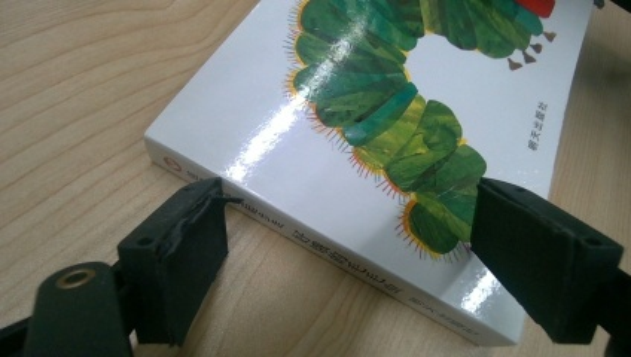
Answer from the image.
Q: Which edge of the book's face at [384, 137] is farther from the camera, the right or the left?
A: right
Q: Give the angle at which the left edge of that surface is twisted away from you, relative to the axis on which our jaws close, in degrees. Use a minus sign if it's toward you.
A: -13
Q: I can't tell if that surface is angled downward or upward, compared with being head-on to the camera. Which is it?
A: up
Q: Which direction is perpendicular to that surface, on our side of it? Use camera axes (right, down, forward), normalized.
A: [0.22, -0.35, -0.91]
